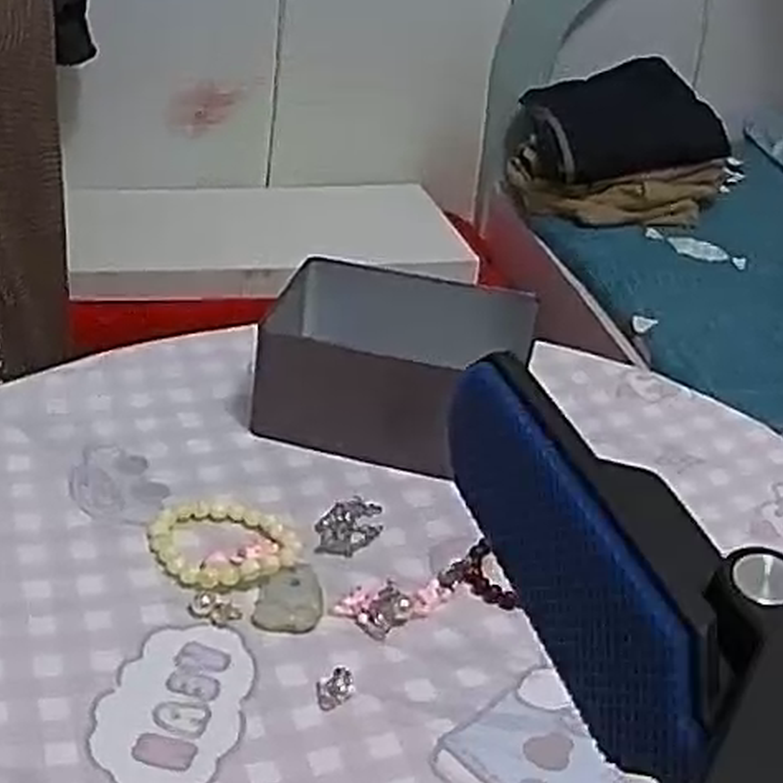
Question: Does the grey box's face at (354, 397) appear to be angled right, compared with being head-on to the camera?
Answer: No

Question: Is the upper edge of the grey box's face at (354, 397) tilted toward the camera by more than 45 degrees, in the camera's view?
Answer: No

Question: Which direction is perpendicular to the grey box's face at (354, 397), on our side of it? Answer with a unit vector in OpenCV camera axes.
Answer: x=-0.24, y=0.49, z=-0.84

